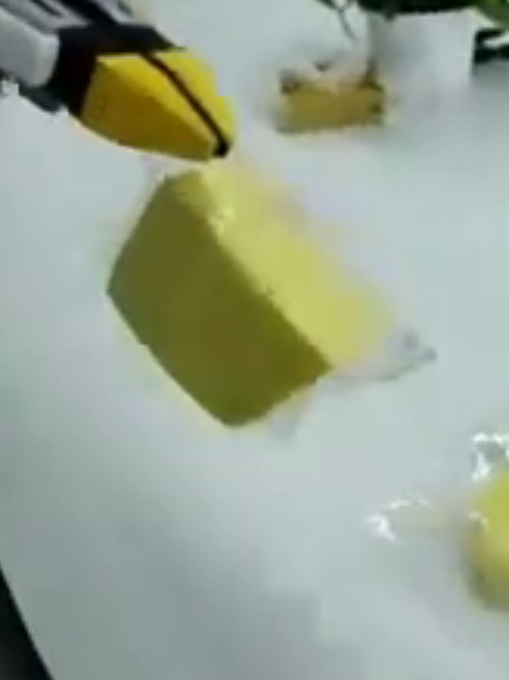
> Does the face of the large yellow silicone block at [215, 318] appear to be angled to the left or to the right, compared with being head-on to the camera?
left
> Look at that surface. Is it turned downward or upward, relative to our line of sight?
down
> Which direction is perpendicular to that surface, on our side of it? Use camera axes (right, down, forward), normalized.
x=-0.57, y=0.39, z=-0.72
